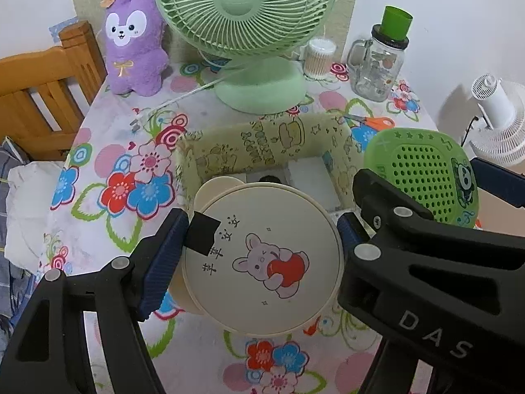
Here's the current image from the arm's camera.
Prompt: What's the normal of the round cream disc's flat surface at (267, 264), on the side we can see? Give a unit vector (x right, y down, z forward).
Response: (0.04, -0.26, -0.97)

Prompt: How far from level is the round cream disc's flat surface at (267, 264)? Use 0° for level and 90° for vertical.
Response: 12 degrees

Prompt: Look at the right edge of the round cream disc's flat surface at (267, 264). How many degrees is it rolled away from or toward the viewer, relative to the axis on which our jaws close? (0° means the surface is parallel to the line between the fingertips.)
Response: 1 degree away from the viewer

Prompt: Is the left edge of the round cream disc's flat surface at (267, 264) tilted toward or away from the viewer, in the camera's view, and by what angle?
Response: 3 degrees toward the viewer

